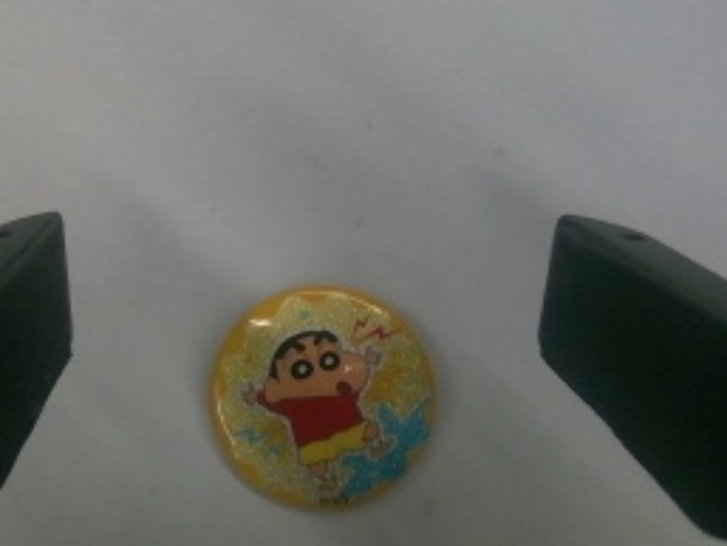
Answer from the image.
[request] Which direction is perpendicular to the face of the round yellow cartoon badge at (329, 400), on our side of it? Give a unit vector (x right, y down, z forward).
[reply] (0.18, 0.04, -0.98)
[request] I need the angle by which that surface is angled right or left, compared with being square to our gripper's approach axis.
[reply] 1° left
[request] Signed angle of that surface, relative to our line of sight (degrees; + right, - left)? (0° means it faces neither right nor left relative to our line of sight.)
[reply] 8
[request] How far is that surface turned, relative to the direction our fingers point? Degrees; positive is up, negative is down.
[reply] 22
